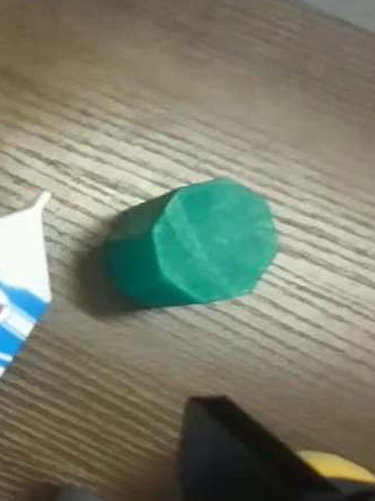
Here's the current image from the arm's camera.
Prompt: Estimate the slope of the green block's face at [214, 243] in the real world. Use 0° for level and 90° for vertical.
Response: 3°

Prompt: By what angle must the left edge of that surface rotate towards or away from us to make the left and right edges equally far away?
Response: Turn it away from us by 22°

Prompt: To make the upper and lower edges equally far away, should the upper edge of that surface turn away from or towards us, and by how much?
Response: Turn it towards us by 6°

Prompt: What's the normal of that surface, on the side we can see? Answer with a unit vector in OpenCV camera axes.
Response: (0.35, -0.09, -0.93)

